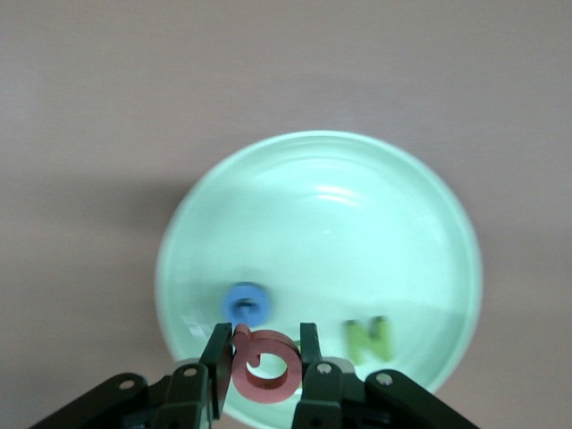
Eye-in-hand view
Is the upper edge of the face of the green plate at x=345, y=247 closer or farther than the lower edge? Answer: closer
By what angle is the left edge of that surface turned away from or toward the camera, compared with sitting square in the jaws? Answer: away from the camera by 1 deg
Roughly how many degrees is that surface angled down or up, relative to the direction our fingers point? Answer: down by 1 deg
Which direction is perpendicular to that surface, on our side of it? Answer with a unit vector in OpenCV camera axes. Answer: x=-0.01, y=0.12, z=-0.99
